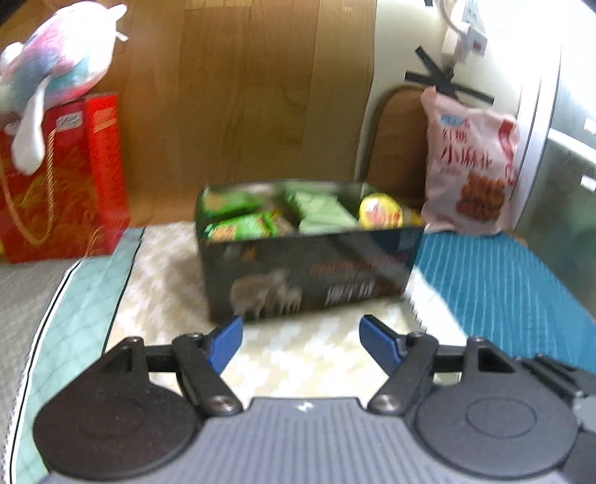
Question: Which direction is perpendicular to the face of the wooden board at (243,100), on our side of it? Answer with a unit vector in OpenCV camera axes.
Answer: (0.21, 0.56, -0.80)

